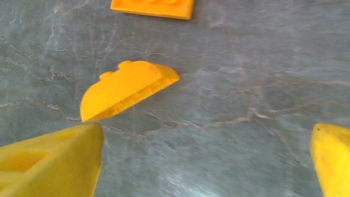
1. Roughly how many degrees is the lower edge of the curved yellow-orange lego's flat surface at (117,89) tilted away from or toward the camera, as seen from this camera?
3 deg away from the camera
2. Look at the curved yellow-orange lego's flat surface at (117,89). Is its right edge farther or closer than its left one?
closer
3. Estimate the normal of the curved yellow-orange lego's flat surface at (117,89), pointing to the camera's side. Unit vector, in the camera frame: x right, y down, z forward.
[-0.35, 0.09, -0.93]
